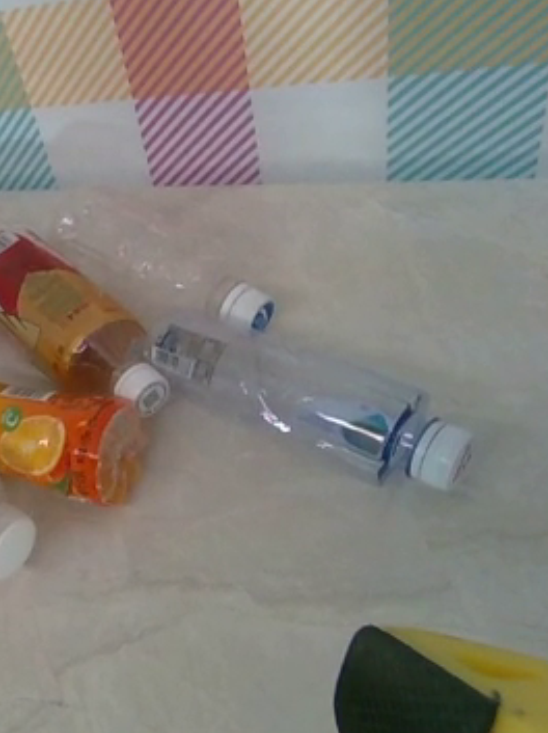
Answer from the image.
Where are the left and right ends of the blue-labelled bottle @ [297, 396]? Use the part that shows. [149, 338] and [467, 462]
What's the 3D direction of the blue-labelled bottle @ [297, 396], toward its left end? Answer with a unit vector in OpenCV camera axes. x=-0.89, y=-0.36, z=0.27
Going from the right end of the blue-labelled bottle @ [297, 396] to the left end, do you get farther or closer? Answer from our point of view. farther
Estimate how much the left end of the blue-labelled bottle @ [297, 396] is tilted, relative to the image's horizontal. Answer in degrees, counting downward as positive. -21
